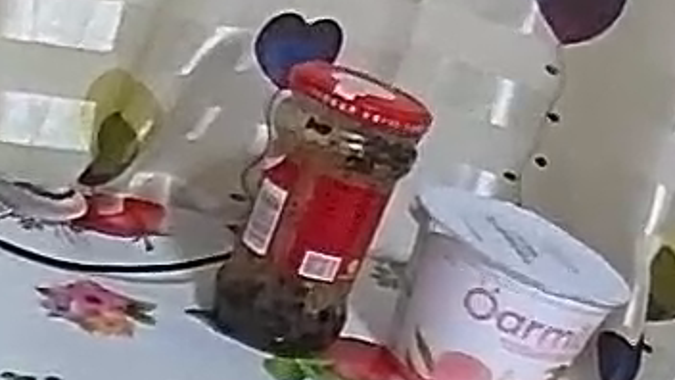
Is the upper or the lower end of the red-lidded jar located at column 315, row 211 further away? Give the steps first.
Ends: lower column 265, row 351; upper column 365, row 73
Axis, upper to lower (right, down, forward): x=-0.32, y=0.90, z=0.29
Result: lower
